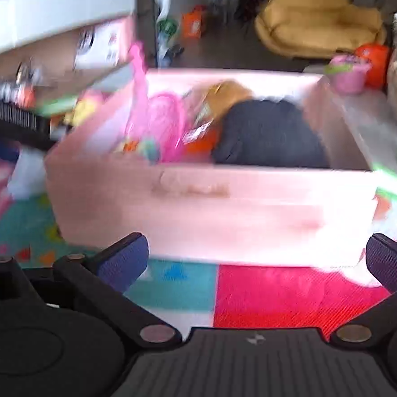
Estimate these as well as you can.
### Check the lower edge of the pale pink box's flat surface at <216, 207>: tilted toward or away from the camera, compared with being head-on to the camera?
away

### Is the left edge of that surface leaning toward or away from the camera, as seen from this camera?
away

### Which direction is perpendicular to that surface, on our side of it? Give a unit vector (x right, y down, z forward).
x=-0.18, y=0.54, z=-0.82

